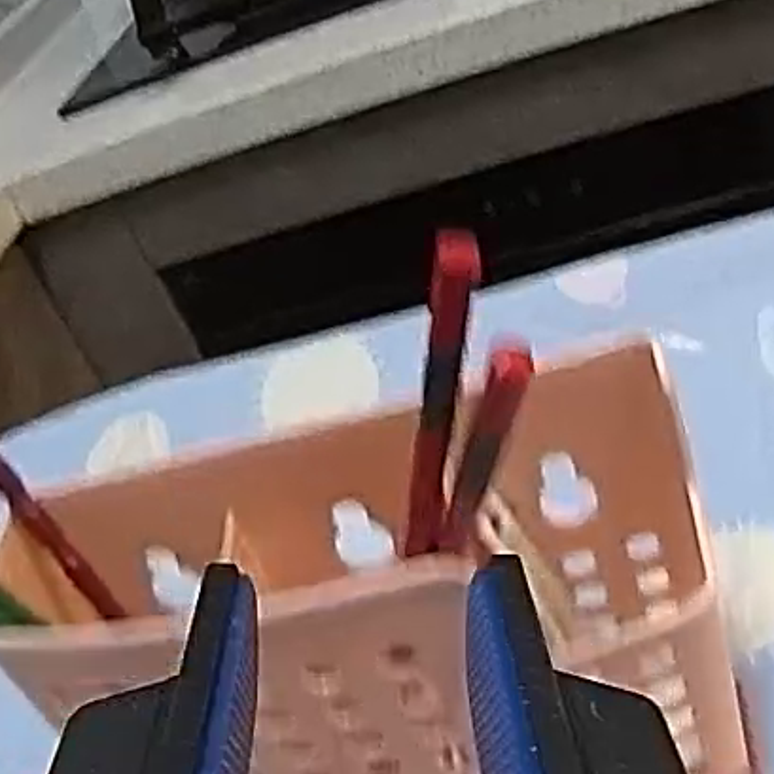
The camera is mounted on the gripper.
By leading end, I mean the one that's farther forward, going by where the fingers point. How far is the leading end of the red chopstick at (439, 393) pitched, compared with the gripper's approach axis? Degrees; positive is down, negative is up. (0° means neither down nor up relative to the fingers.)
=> 69
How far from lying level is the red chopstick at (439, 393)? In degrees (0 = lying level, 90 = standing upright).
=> 65°.
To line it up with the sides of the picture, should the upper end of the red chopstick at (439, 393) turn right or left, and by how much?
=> Turn it left by 8°.
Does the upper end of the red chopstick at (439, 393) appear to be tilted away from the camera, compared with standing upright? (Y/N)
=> N
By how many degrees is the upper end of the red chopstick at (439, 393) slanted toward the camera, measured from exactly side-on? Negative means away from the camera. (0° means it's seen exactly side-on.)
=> 40
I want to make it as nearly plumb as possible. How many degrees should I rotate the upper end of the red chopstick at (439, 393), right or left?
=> Turn it left by 23°.
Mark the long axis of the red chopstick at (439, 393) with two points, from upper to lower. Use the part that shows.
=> (460, 229) and (417, 557)
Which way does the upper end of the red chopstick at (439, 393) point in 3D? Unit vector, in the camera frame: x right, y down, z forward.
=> x=0.07, y=-0.77, z=-0.63
